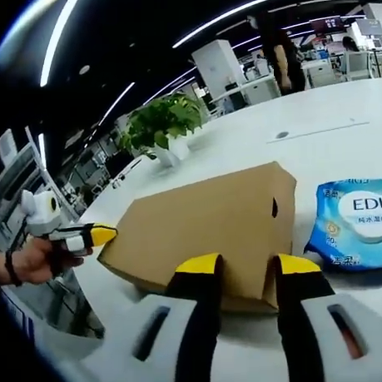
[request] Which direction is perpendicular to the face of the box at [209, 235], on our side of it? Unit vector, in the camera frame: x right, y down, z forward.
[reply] [-0.57, -0.68, -0.46]
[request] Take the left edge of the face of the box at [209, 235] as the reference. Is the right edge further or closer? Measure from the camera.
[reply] Closer.
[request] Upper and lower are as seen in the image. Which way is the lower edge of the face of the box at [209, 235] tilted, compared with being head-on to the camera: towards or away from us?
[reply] Towards us.
